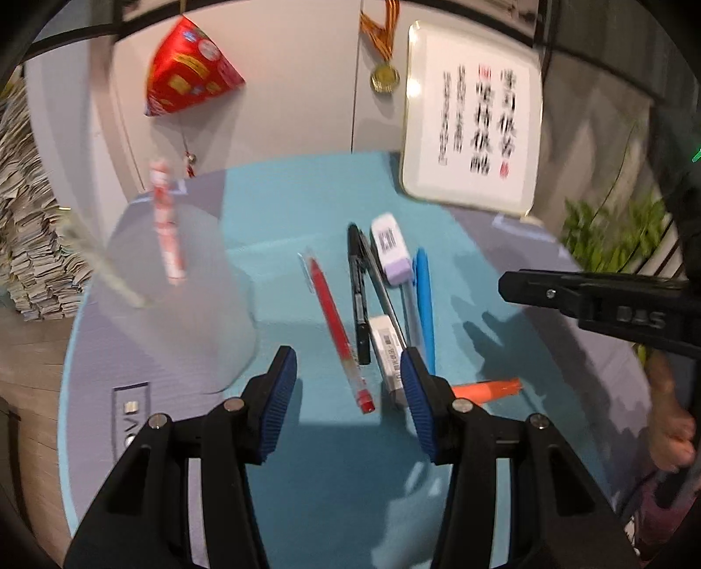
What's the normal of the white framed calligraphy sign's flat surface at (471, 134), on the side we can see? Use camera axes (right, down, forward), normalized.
(-0.02, 0.42, -0.91)
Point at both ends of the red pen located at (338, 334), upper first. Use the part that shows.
(308, 253) and (369, 413)
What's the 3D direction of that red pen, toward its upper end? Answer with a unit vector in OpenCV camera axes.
(-0.34, -0.75, 0.56)
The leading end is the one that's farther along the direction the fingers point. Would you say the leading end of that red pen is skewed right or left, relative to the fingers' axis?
Left.
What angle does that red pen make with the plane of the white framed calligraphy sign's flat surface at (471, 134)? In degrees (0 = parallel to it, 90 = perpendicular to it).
55 deg.
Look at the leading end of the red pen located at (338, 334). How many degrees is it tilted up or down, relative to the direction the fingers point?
Up by 38 deg.
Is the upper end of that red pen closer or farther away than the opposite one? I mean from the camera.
Farther away.
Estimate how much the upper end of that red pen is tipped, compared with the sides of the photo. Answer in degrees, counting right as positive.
-21
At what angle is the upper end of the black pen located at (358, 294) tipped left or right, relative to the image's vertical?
Left by 5 deg.
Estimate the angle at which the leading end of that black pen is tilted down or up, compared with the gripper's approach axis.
Up by 37 deg.
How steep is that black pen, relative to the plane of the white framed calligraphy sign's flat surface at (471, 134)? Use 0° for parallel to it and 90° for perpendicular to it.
62 deg.
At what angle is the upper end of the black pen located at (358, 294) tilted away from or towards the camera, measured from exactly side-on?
Away by 38 deg.
